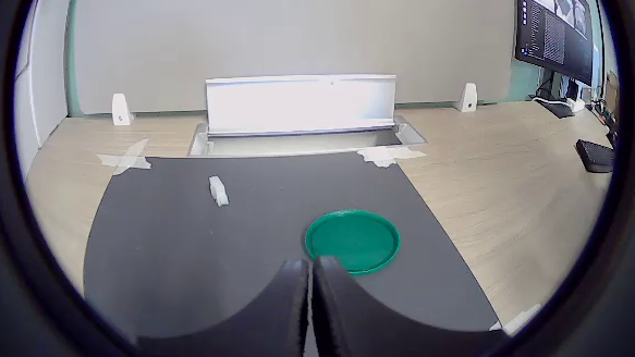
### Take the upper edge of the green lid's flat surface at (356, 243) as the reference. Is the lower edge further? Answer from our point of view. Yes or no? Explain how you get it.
Normal (right, down, forward): (0.02, -0.80, -0.60)
Result: No

